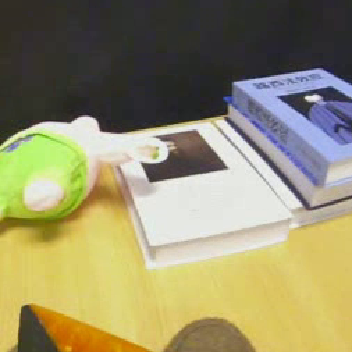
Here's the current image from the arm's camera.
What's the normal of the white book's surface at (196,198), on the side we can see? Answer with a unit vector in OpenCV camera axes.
(0.00, -0.83, -0.56)
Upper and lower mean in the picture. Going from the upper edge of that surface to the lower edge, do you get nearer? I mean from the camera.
Yes
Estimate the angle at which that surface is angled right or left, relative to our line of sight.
Right by 4°
